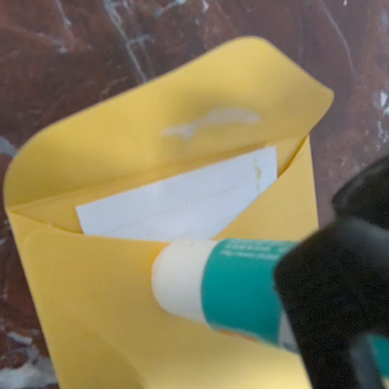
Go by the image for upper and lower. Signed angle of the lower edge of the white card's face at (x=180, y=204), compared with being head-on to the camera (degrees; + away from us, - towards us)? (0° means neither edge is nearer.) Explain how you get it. Normal (right, down, forward): x=0.57, y=-0.04, z=-0.82
Result: -1
